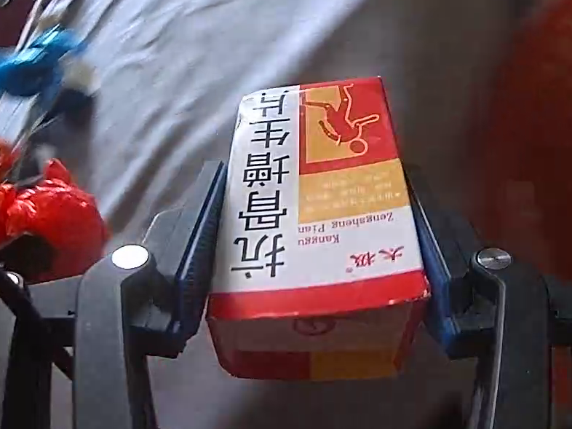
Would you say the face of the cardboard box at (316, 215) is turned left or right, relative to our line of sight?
Left.
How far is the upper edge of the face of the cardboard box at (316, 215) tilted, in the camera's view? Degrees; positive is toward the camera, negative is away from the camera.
-36
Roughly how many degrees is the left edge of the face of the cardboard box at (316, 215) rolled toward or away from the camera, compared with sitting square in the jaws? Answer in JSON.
{"direction": "away", "degrees": 8}
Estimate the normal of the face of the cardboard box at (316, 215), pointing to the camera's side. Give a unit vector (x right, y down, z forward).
[-0.17, -0.59, -0.79]
